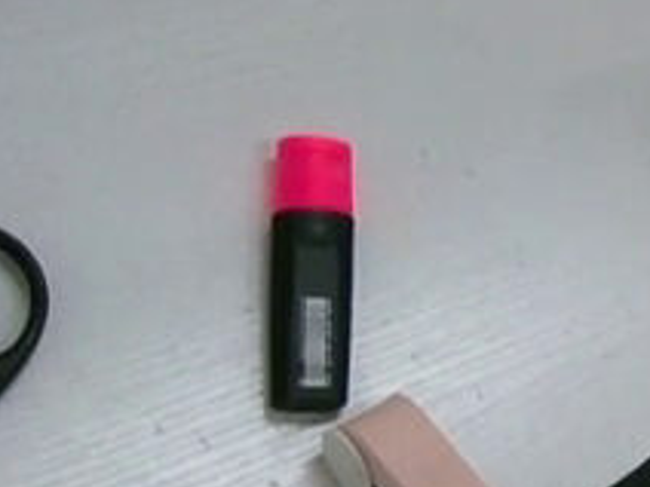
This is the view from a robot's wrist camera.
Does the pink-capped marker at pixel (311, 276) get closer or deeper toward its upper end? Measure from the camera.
deeper
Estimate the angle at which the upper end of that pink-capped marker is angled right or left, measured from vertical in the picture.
3° right
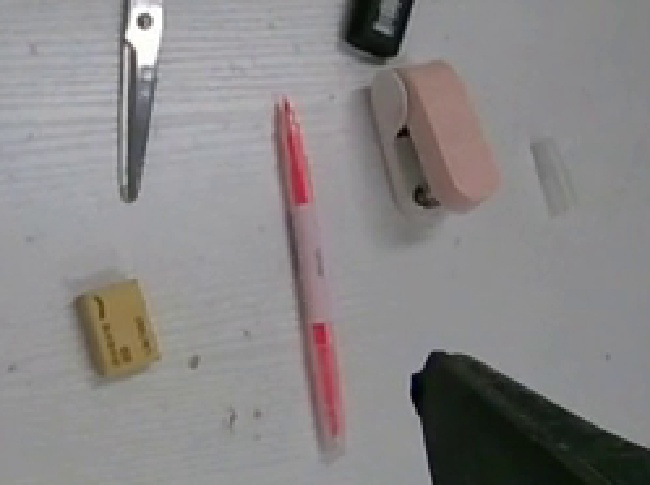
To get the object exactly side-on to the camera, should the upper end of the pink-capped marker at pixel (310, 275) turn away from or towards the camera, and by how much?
turn it 2° towards the camera
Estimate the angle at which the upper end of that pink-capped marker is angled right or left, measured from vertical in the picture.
8° left
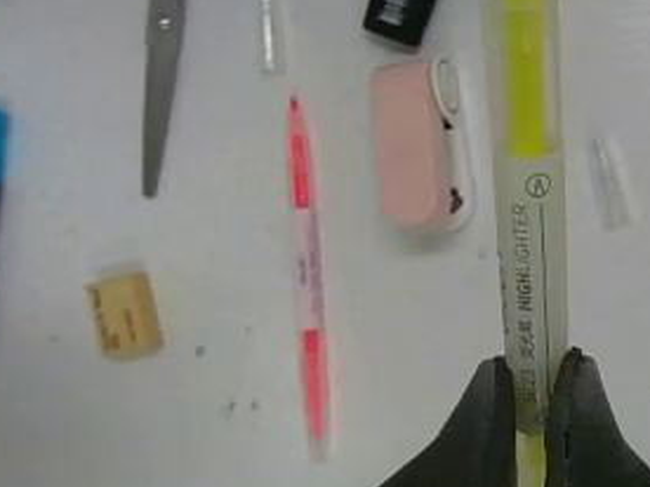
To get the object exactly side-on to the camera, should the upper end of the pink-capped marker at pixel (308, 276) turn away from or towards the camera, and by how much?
turn it 4° away from the camera
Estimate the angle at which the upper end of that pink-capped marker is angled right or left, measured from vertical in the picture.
4° left
